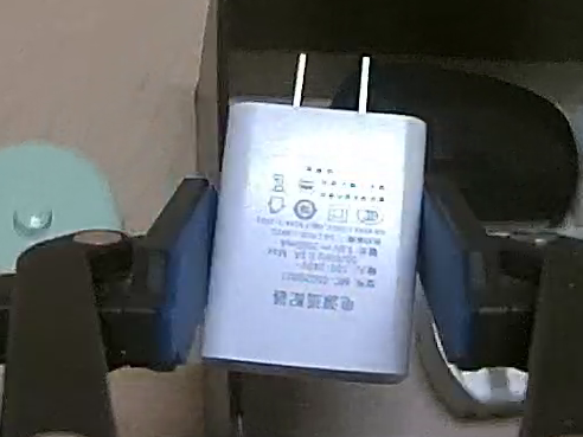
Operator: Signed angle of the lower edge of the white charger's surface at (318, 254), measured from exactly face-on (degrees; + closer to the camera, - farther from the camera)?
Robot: 8
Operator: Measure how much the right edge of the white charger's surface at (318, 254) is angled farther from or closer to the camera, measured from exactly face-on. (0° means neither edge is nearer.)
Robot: Farther by 1 deg.
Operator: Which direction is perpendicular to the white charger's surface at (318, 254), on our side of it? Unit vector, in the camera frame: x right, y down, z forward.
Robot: [-0.01, -0.18, -0.98]
